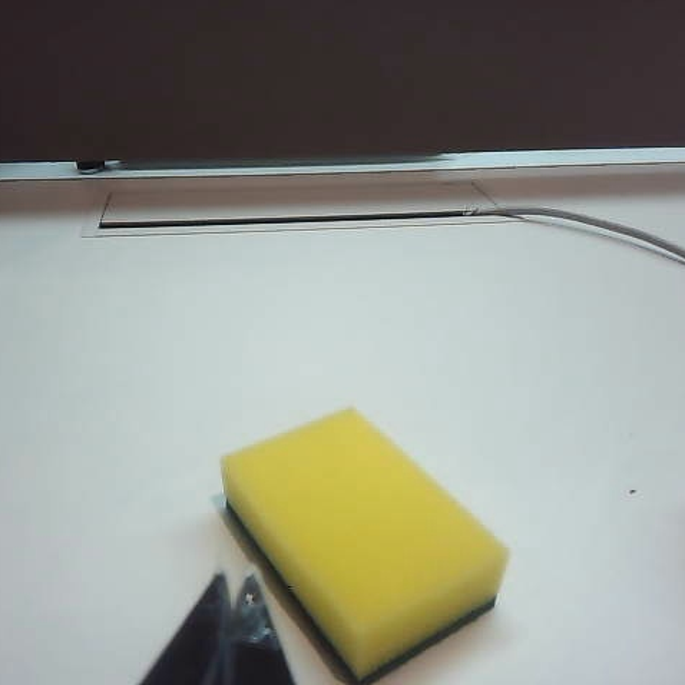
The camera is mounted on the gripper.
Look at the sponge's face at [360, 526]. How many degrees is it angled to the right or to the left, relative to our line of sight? To the right by 5 degrees
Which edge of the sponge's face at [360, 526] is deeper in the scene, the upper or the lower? The upper edge
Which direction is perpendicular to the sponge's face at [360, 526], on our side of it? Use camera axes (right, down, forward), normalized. [0.04, -0.84, -0.54]
